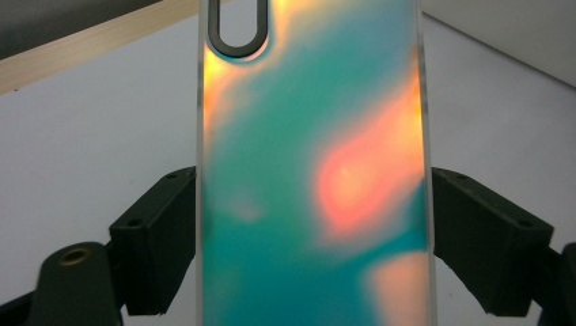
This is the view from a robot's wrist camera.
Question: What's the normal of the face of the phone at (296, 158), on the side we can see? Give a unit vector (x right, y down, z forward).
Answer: (0.03, -0.07, -1.00)

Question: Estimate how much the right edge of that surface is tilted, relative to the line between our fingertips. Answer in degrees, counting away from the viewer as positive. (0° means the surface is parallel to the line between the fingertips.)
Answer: 1

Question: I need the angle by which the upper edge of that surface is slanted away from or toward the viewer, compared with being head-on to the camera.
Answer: away from the viewer by 5°

